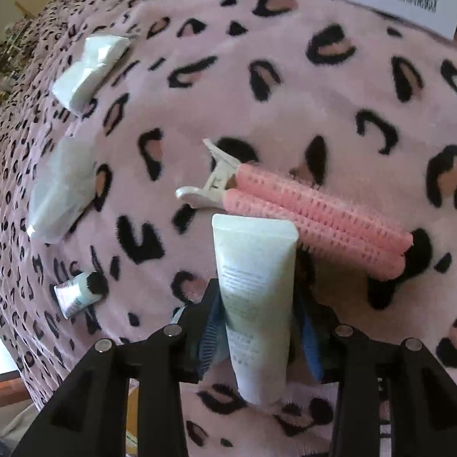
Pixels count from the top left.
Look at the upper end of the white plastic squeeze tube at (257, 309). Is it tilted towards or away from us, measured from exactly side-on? towards
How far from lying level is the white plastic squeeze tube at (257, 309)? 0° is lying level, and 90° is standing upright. 17 degrees
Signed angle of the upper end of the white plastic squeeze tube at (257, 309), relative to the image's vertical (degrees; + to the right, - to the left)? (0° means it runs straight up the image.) -3
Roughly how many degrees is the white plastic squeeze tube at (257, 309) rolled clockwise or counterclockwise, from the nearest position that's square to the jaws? CCW by 2 degrees
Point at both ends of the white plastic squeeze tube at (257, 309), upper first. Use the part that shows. (253, 212) and (261, 404)
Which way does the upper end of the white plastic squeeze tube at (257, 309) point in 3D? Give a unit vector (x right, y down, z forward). x=-0.07, y=-0.95, z=-0.31
